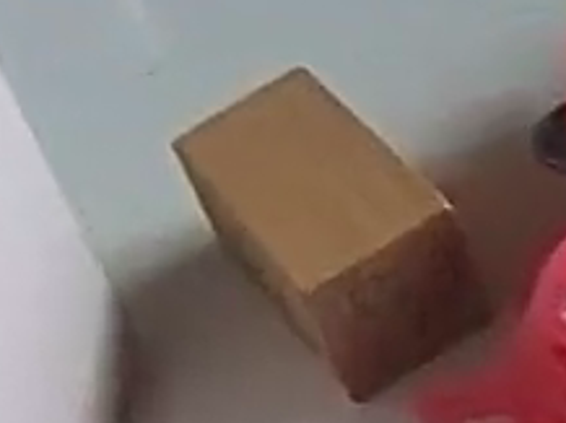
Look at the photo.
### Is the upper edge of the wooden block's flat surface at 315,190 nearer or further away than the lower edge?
Further away.

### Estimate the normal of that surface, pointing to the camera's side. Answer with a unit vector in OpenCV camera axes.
[-0.32, -0.72, -0.61]

